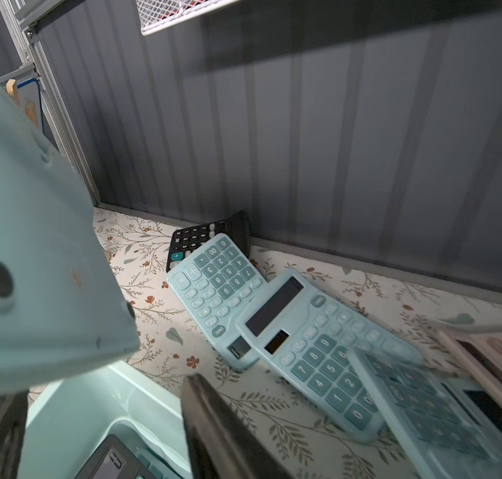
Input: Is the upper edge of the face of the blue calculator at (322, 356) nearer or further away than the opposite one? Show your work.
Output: Normal (right, down, forward): [0.12, -0.69, -0.71]
Result: further away
